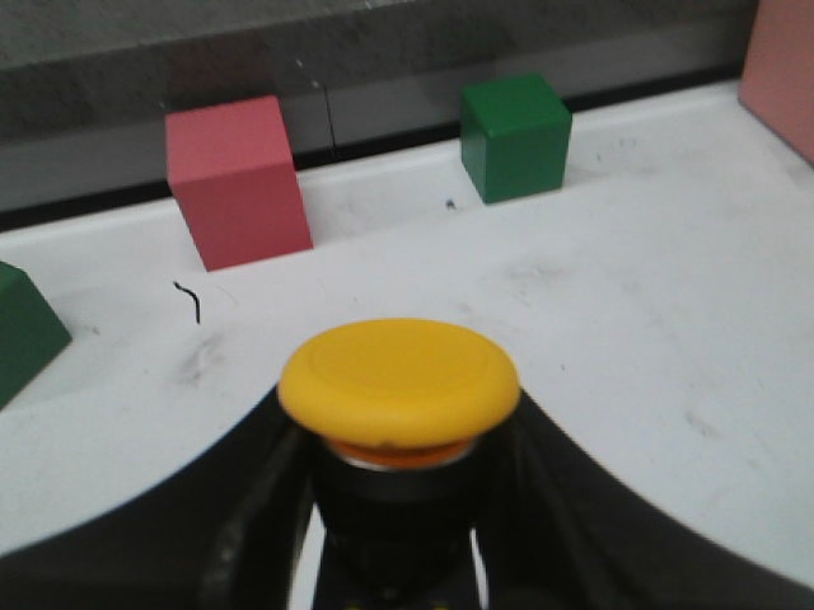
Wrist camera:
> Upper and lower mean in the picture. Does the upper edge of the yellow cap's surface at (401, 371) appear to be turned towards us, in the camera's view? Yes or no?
No
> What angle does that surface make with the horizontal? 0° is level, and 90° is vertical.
30°
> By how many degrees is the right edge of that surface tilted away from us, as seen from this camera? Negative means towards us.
1
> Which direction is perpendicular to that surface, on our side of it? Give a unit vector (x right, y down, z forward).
(0.01, -0.94, -0.34)
